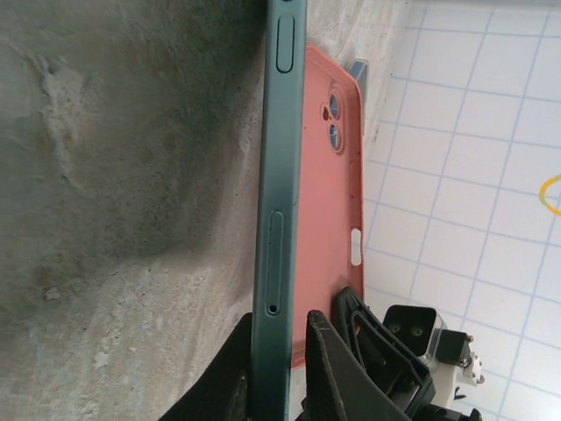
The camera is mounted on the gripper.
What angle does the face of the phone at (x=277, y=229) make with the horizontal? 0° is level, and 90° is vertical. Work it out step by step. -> Normal (right, down, forward): x=0.02, y=-0.04, z=-1.00
Up: x=0.91, y=0.25, z=-0.33
Result: 70 degrees.
